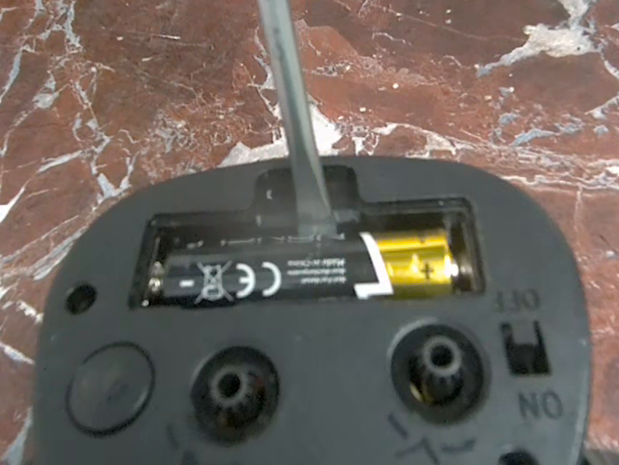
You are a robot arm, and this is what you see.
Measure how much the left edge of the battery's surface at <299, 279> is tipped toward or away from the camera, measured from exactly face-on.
5° away from the camera.
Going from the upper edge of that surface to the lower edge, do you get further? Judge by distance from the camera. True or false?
False.
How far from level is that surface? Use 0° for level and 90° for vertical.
5°.
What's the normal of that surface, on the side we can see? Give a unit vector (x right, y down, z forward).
[-0.06, -0.49, -0.87]
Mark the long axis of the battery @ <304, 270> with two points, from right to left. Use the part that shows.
<462, 261> and <142, 280>
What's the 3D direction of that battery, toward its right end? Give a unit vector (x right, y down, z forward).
[1.00, -0.05, -0.04]
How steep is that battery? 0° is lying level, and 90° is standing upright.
3°.
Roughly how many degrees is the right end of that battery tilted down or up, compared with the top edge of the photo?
3° up.
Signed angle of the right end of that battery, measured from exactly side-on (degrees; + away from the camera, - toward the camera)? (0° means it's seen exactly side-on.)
-3
